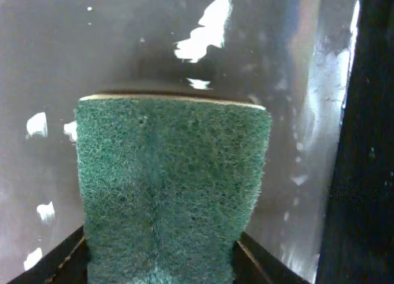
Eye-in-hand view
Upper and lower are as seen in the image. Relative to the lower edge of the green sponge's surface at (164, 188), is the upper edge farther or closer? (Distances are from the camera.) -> closer
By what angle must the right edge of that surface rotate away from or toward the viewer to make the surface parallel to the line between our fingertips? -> turn it 3° away from the viewer
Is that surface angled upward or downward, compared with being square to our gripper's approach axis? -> up
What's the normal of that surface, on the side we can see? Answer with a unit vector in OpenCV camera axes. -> (0.09, 0.23, -0.97)
